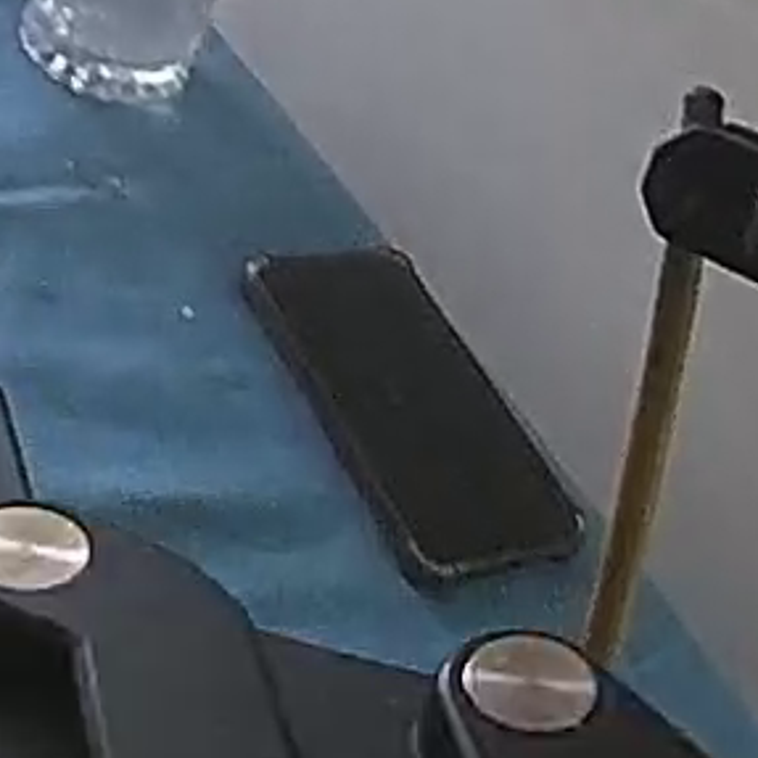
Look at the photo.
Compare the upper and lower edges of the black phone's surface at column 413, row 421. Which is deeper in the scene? The upper edge
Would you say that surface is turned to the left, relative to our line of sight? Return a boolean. False
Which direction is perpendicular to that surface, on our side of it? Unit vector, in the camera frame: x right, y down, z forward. x=0.38, y=-0.70, z=-0.61
